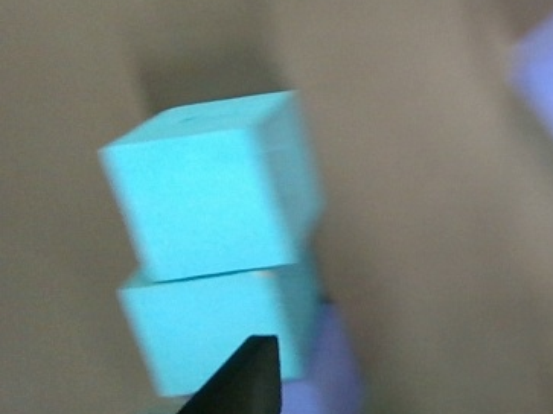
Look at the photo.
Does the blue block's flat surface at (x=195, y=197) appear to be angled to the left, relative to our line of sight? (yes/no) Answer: yes
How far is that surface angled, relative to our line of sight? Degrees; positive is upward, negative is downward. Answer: -27
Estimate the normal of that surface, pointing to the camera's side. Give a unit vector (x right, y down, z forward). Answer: (-0.33, 0.43, -0.84)
